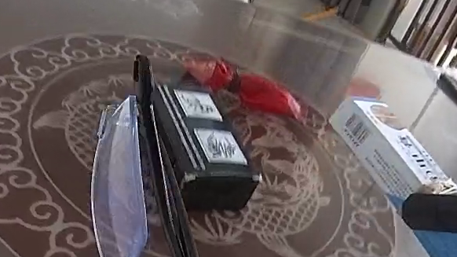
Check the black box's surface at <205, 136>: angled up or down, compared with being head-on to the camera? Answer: Up.
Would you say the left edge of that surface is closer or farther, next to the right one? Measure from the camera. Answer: Closer.
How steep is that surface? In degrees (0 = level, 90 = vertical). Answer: 3 deg.
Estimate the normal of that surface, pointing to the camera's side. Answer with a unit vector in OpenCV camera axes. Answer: x=0.42, y=-0.76, z=-0.49
